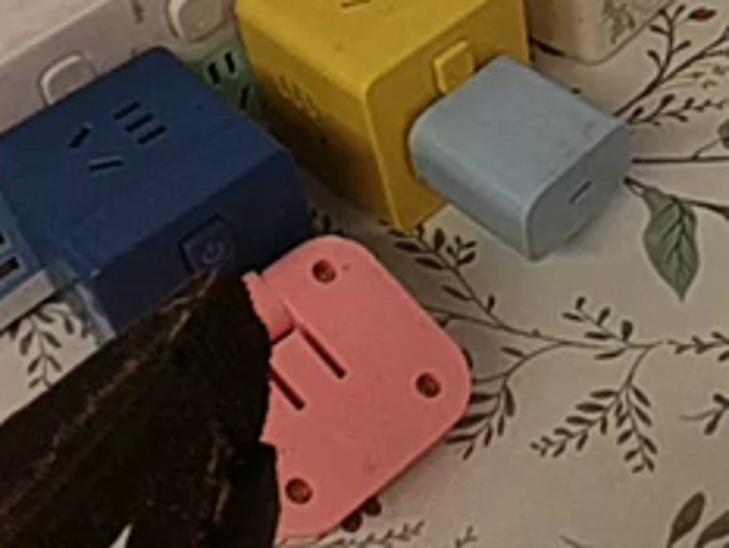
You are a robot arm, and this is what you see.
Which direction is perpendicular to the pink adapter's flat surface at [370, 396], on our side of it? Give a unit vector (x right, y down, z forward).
[0.10, -0.36, -0.93]
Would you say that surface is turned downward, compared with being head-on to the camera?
no
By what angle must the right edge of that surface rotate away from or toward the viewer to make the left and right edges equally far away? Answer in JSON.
{"turn": "toward", "degrees": 6}
